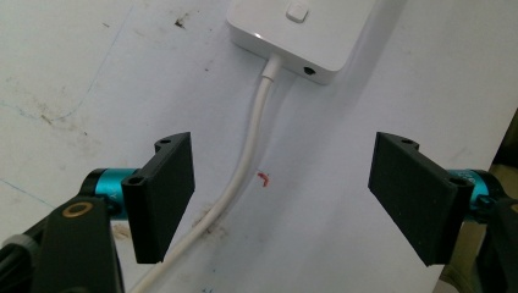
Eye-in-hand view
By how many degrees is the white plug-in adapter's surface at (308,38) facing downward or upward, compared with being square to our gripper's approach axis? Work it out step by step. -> Normal (right, down, forward): [-0.02, -0.06, -1.00]
Fingers: [0.00, -0.30, 0.95]
Result: Upward by 21°
